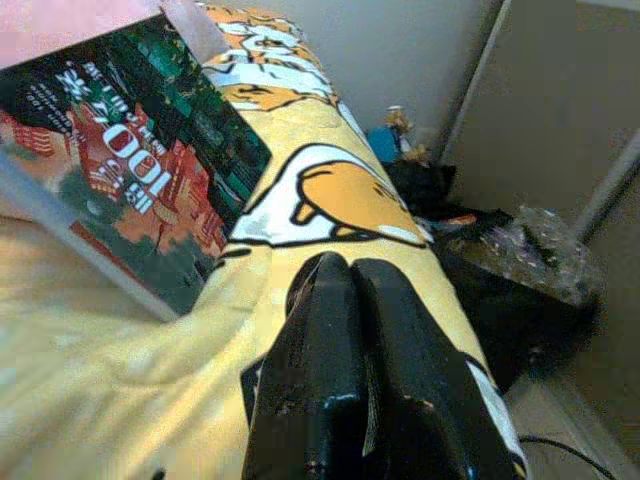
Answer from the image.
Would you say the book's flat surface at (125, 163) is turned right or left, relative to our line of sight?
Right
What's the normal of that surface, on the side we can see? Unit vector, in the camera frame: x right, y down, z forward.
(0.83, -0.38, -0.41)
